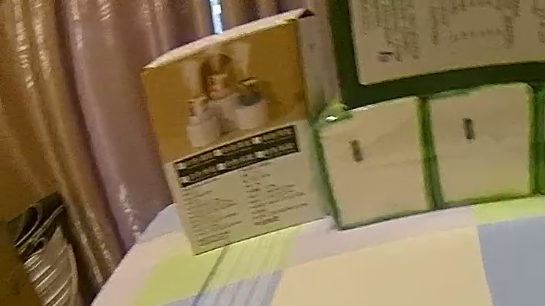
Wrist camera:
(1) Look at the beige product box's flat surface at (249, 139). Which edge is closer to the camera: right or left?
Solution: the right edge
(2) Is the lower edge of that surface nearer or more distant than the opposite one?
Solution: more distant
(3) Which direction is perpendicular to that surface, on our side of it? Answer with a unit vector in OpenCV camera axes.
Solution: [-0.17, 0.25, -0.95]
